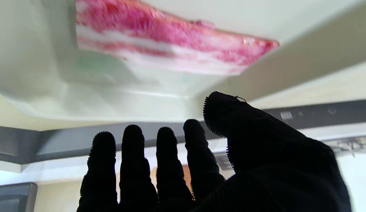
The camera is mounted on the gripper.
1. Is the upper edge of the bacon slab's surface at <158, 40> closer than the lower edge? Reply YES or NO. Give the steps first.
Normal (right, down, forward): (0.03, 0.96, -0.29)
Result: YES
